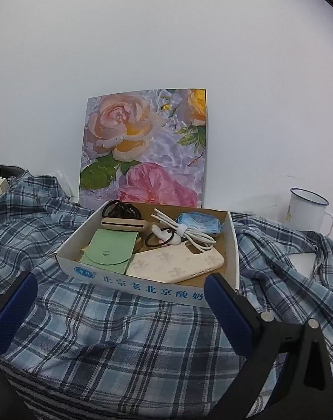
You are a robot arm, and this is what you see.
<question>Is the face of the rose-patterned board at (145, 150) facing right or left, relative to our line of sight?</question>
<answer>left</answer>
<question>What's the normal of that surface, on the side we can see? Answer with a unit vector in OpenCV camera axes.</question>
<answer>(-0.20, 0.09, -0.98)</answer>
